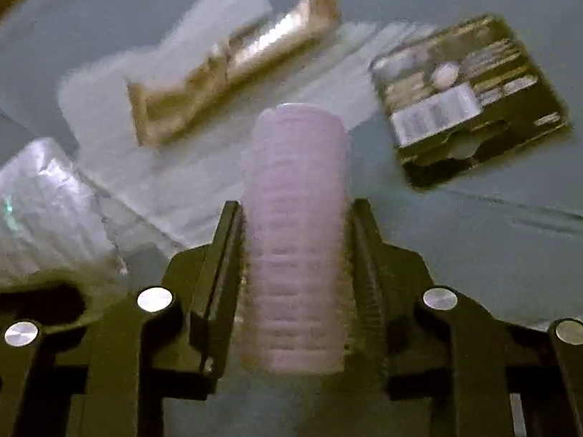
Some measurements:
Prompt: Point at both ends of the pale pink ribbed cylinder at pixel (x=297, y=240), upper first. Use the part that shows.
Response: (x=300, y=103) and (x=294, y=375)

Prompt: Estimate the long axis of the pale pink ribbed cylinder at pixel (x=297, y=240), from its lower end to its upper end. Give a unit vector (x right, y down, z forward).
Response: x=0.03, y=-0.96, z=0.29

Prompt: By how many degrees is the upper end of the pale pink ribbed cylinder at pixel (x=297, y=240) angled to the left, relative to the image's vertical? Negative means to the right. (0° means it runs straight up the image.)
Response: -1

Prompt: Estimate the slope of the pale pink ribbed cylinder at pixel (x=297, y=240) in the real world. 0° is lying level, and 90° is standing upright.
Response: 6 degrees.

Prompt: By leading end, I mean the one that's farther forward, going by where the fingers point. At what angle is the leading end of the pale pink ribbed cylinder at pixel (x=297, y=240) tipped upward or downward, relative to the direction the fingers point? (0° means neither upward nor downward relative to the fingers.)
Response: 44 degrees up.

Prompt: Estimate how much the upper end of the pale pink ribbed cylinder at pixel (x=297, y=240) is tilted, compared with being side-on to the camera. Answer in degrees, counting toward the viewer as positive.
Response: -16

